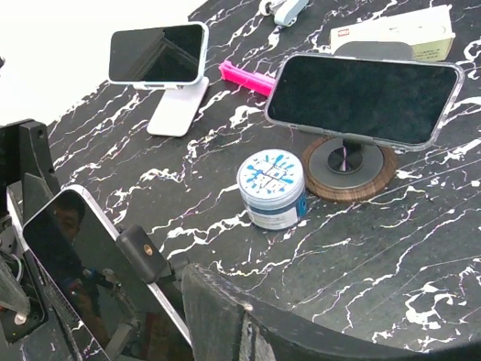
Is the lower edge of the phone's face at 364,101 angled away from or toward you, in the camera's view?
toward

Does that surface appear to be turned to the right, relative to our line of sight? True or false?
false

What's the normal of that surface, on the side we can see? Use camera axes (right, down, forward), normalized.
[-0.35, -0.18, -0.92]

